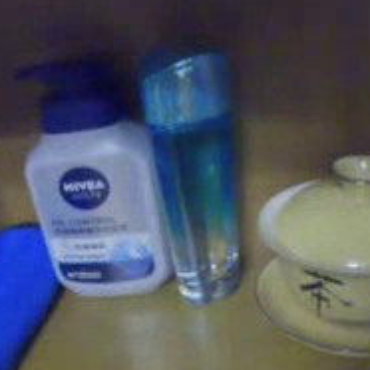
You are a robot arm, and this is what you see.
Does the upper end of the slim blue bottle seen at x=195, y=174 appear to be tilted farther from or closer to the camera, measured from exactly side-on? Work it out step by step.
Ends: upper x=179, y=48; lower x=213, y=302
Axis, lower to upper (right, down, forward): (-0.12, -0.89, -0.45)
Result: Closer to the camera.

